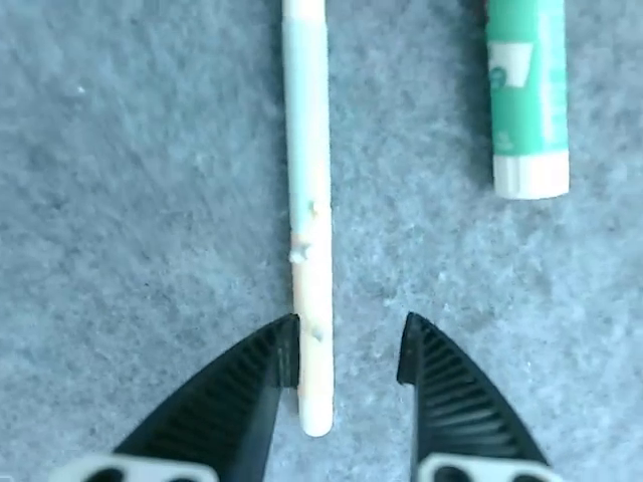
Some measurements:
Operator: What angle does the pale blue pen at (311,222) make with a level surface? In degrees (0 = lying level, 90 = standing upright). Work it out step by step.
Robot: Ends: upper (303,0); lower (319,436)
Axis, lower to upper (right, down, forward): (-0.03, -0.96, -0.27)
Up: (0.03, 0.26, -0.97)
Result: 0 degrees
